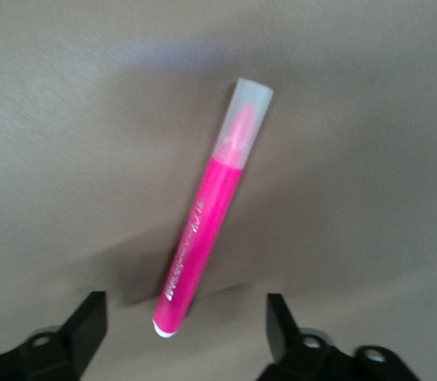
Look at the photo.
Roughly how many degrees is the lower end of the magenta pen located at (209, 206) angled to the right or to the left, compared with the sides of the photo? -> To the left by 20°
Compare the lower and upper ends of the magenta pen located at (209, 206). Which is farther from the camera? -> The lower end
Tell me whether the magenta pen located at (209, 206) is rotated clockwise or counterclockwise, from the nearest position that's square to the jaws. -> Clockwise
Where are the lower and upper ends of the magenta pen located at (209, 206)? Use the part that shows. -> (161, 336) and (255, 82)
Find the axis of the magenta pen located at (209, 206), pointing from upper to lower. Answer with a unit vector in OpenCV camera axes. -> (-0.34, 0.91, 0.23)
